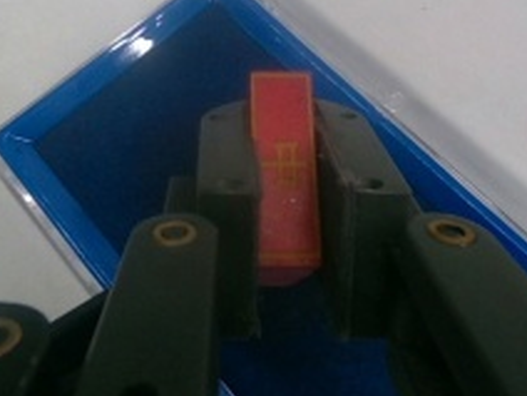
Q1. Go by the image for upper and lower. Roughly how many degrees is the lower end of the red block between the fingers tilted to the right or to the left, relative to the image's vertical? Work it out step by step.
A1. Ends: lower (294, 285); upper (282, 72)
Result: 3 deg right

